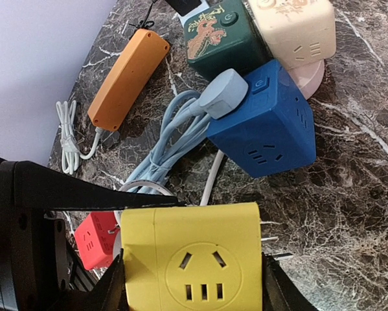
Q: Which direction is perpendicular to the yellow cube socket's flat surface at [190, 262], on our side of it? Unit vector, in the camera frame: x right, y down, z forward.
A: x=-0.10, y=-0.22, z=-0.97
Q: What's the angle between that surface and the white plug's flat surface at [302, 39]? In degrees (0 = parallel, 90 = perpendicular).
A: 81°
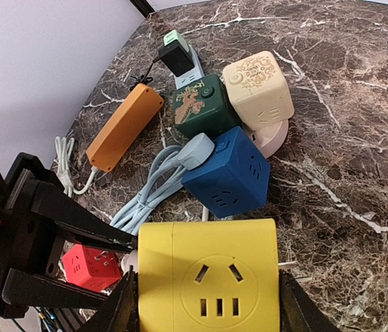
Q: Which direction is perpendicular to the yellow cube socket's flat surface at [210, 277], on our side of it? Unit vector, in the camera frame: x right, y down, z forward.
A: x=-0.15, y=-0.38, z=-0.91
